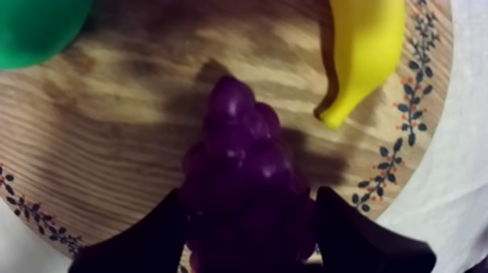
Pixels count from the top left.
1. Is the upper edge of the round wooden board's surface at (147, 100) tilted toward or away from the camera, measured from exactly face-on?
Toward.
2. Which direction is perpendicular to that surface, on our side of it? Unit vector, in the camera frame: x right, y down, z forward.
x=0.09, y=0.38, z=-0.92
